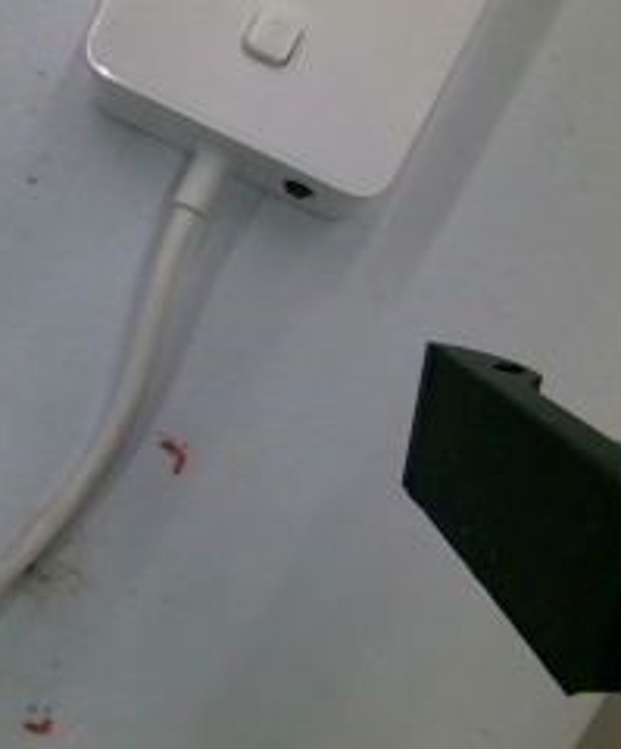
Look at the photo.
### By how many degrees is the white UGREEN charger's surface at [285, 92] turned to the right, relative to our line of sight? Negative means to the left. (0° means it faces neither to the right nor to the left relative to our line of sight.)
11

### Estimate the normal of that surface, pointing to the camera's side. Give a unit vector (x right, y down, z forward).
(0.23, 0.05, -0.97)

